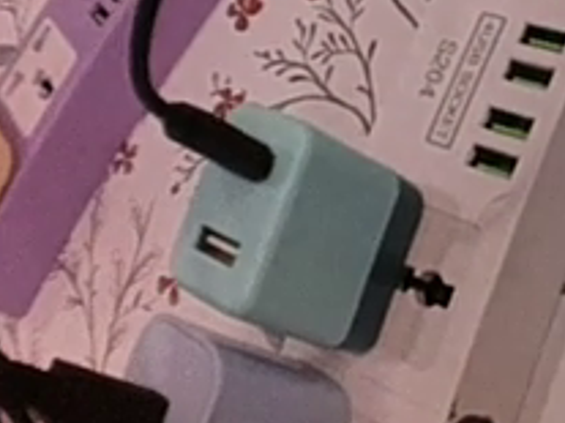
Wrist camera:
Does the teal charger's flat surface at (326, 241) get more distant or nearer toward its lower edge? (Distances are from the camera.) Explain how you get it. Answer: Normal (right, down, forward): x=0.66, y=0.27, z=-0.70
Result: More distant.
